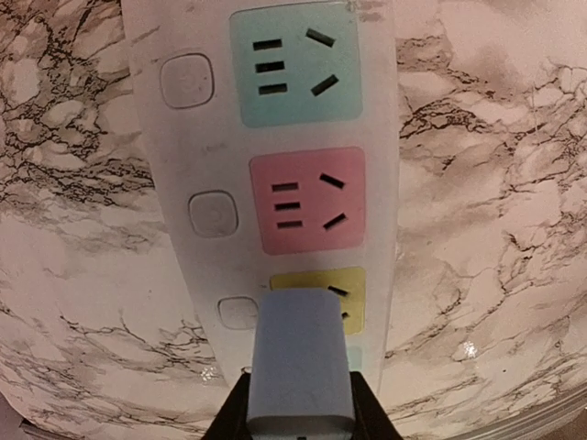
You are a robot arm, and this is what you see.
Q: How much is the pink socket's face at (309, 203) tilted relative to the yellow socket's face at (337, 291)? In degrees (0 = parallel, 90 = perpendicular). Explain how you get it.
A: Normal (right, down, forward): x=0.02, y=0.44, z=-0.90
Other normal: x=0.02, y=0.43, z=-0.90
Result: 1°
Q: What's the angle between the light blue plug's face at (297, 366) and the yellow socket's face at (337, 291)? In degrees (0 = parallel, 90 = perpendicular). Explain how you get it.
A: Normal (right, down, forward): x=-0.02, y=-0.86, z=-0.51
Other normal: x=0.02, y=0.43, z=-0.90
Result: 85°
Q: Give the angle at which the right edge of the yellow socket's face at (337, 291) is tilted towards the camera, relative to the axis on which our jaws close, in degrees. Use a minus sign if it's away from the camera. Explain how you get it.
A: Normal (right, down, forward): x=0.02, y=0.43, z=-0.90
Line between the fingertips: x=1.00, y=-0.02, z=-0.03
Result: -2
